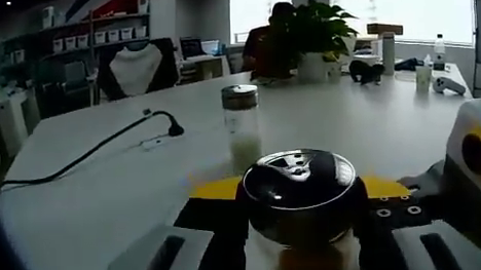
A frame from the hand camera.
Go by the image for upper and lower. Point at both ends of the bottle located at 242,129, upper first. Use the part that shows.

240,85 and 247,173

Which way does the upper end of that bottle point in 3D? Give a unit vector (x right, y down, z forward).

[-0.07, -0.90, -0.43]

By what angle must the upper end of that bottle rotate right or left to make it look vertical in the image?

Turn it right by 5°

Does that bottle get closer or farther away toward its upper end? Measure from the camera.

Closer

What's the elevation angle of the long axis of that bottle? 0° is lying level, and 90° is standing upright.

87°

